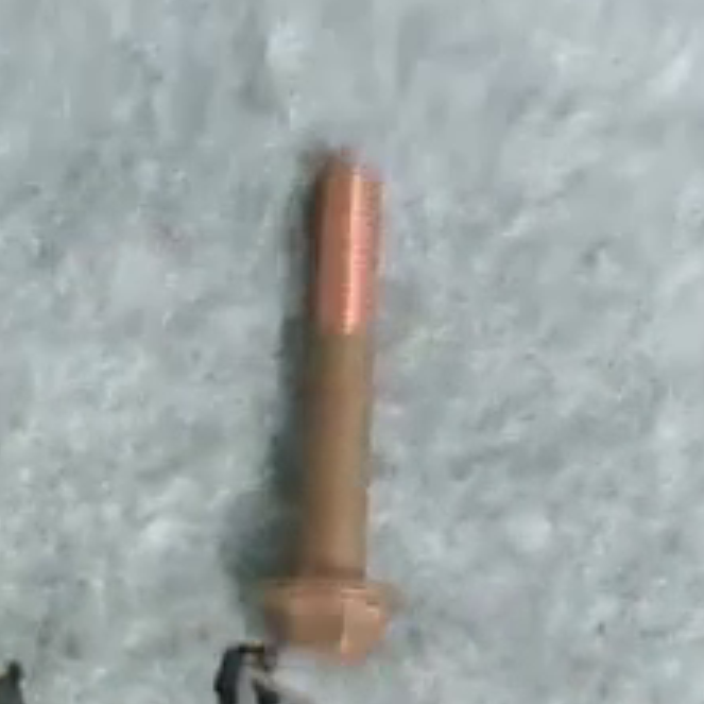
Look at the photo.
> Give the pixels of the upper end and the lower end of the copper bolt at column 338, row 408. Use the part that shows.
column 352, row 154 and column 325, row 656
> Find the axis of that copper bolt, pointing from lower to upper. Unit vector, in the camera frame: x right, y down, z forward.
[0.04, -0.94, 0.33]
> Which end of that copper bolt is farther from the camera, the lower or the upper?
The upper end
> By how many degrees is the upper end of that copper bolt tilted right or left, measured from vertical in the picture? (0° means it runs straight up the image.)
Right by 3 deg
